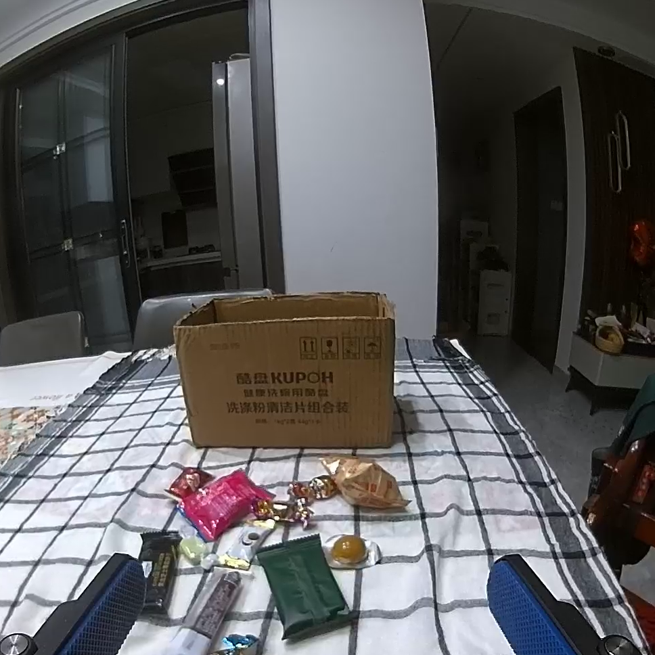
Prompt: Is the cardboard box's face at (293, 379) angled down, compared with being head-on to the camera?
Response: Yep

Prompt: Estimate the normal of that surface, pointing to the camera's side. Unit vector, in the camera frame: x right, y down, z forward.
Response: (-0.06, 0.28, -0.96)

